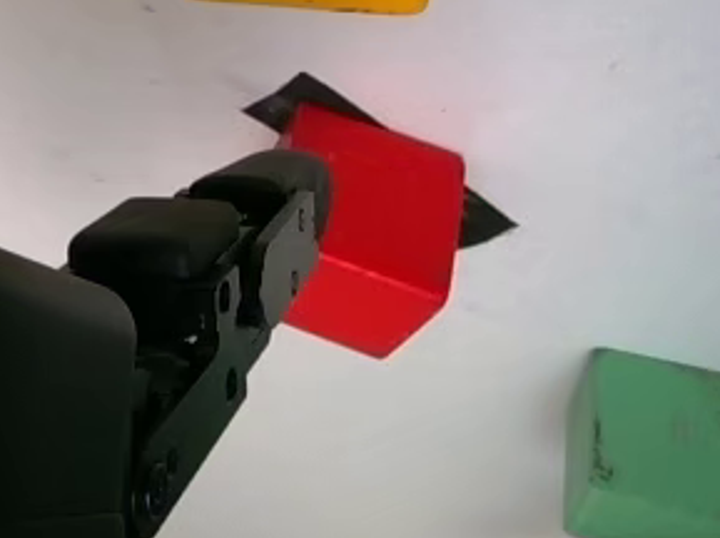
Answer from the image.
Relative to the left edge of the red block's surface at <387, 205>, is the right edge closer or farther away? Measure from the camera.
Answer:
Farther away
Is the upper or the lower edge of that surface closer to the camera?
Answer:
Lower
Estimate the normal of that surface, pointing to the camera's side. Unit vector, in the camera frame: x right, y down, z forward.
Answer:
x=0.34, y=-0.42, z=-0.84
